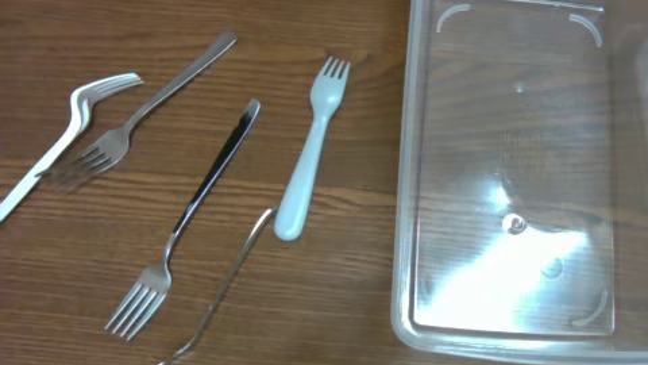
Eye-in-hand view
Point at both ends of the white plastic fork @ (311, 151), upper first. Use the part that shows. (338, 58) and (285, 240)
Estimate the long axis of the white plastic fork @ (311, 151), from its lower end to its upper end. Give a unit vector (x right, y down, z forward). [0.27, -0.92, 0.27]
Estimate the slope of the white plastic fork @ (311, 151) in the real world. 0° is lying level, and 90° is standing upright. 0°
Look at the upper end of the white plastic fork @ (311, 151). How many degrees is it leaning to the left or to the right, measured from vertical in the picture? To the right by 16°
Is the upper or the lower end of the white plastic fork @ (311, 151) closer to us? The lower end
